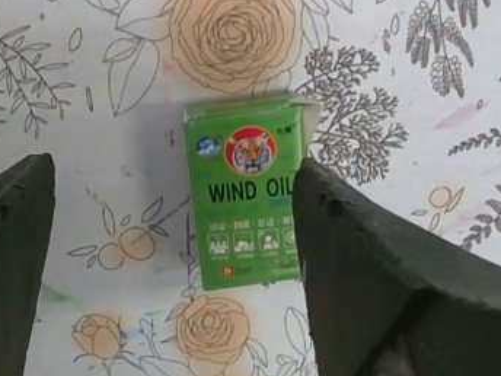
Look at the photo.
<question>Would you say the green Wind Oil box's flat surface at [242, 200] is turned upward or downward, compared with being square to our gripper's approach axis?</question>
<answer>upward</answer>
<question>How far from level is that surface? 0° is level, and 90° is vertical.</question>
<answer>4 deg</answer>
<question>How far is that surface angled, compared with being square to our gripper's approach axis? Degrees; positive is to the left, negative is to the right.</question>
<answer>-2</answer>
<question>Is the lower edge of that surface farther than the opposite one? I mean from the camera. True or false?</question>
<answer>true</answer>
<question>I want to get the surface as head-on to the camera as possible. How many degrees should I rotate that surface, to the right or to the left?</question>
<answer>turn it 7 deg to the left</answer>
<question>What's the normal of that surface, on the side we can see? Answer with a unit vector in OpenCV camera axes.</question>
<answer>(0.13, 0.36, -0.93)</answer>
